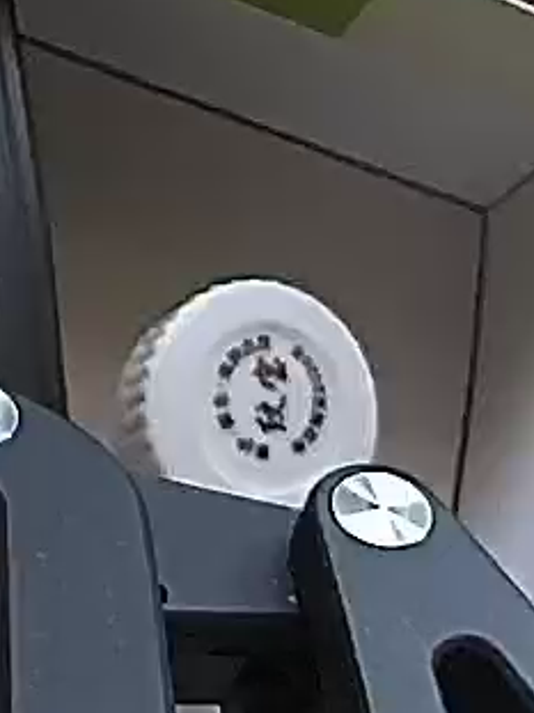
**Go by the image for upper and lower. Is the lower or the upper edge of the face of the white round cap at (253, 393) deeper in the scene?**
The upper edge.

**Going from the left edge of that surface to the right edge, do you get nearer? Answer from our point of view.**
No.

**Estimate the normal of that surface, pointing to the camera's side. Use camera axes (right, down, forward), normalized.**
(0.46, -0.31, -0.83)

